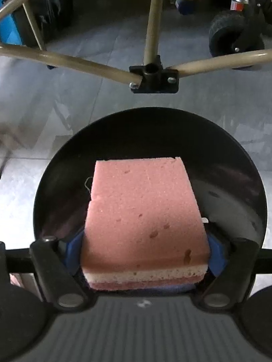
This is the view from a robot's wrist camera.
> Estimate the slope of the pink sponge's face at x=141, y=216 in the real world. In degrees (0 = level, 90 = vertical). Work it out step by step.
Normal (right, down, forward): (-0.02, -0.82, -0.57)
Up: (-0.10, -0.43, -0.90)
Result: 30 degrees.
